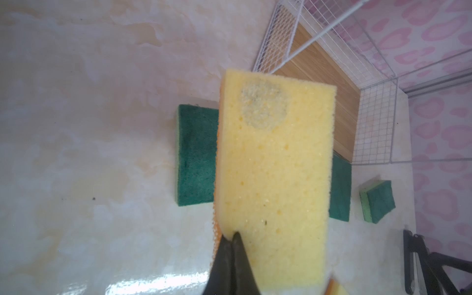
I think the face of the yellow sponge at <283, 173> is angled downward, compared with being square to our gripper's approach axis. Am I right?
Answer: no
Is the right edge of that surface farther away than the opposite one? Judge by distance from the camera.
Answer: yes
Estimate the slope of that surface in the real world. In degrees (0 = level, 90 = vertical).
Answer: 17°
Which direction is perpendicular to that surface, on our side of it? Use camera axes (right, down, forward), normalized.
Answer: [0.24, 0.02, -0.97]
